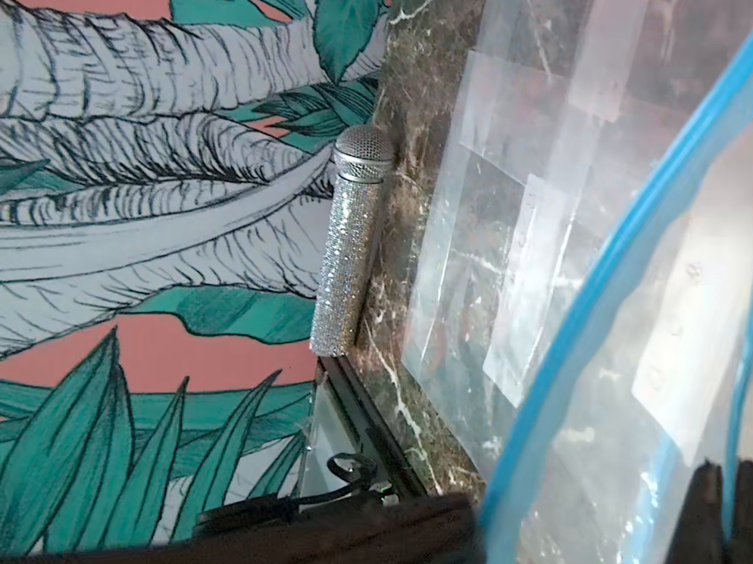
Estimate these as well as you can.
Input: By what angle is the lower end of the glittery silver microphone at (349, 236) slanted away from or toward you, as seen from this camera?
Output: 27 deg away from me.
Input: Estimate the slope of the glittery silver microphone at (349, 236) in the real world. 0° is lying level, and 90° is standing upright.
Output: 3 deg.
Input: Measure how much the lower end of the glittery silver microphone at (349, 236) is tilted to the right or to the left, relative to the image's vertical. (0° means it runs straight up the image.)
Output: 9 deg to the left.
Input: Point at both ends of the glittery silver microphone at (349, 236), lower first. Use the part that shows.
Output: (329, 355) and (368, 124)
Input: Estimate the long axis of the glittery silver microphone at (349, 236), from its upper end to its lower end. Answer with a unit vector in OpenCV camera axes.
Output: x=-0.11, y=0.87, z=0.49
